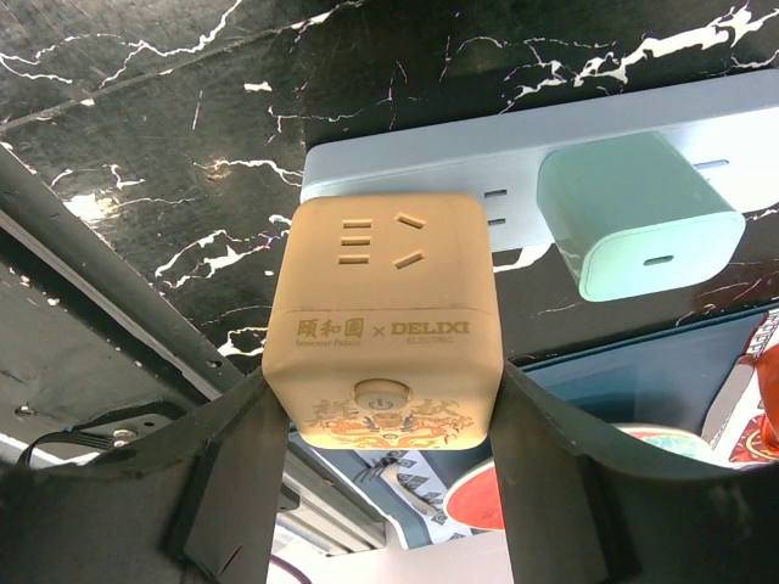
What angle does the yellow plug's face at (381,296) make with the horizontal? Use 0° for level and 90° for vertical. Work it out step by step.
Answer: Normal (right, down, forward): x=-0.07, y=-0.63, z=-0.78
Up: x=0.08, y=0.74, z=-0.67
Result: 87°.
